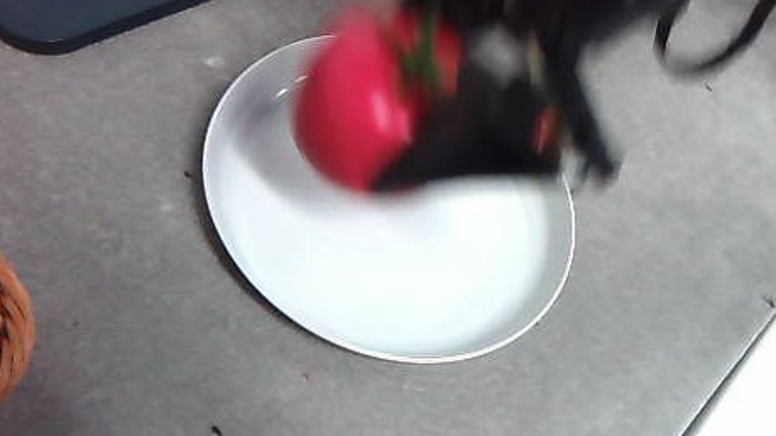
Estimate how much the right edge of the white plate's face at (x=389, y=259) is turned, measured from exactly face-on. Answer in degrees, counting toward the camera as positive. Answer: -18
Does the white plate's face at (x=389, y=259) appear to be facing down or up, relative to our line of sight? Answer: Up
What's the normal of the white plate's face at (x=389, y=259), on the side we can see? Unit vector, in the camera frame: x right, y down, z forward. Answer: [0.28, -0.50, -0.82]
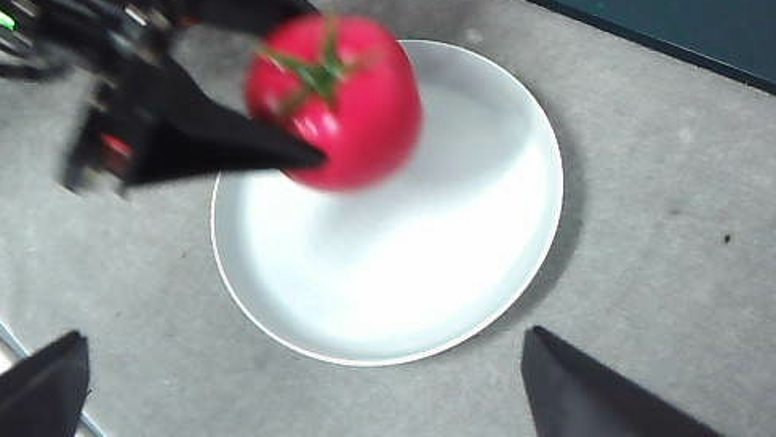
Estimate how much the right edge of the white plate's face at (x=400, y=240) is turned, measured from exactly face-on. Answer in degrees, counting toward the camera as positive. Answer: 14
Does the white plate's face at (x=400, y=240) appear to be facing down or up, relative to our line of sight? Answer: Up
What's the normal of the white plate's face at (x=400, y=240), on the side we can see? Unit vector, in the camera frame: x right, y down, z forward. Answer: [-0.23, -0.39, -0.89]
